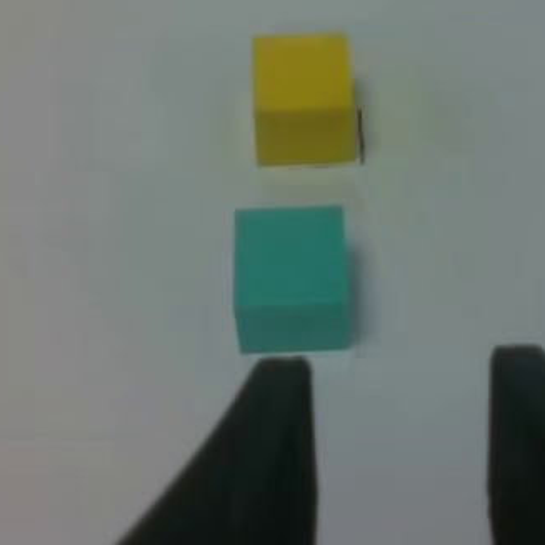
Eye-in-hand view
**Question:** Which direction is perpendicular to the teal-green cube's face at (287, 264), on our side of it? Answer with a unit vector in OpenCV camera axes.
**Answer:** [-0.02, -0.46, -0.89]

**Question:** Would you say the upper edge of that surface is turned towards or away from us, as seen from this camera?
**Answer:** away from us

